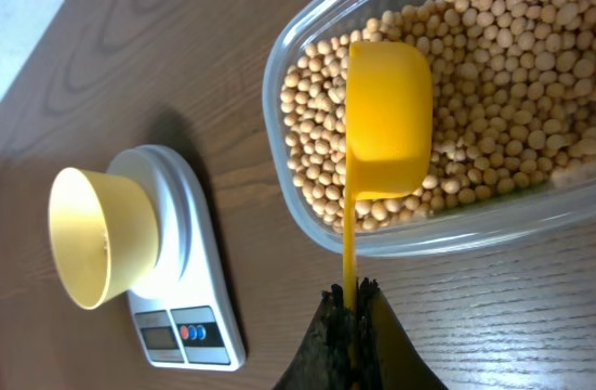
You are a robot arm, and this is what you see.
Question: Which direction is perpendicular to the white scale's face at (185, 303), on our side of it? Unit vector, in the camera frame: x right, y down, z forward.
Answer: [-0.61, 0.20, -0.77]

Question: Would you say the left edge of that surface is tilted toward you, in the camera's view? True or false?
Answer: False.

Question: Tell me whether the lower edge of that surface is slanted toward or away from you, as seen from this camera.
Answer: Away.

